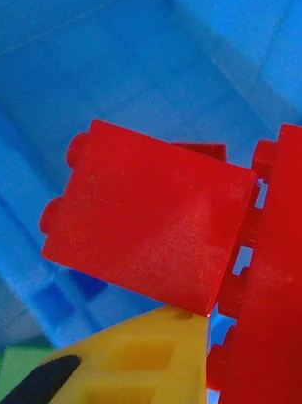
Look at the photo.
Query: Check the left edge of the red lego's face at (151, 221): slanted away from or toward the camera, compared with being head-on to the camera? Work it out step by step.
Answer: Normal (right, down, forward): (-0.28, -0.03, -0.96)
Result: Away
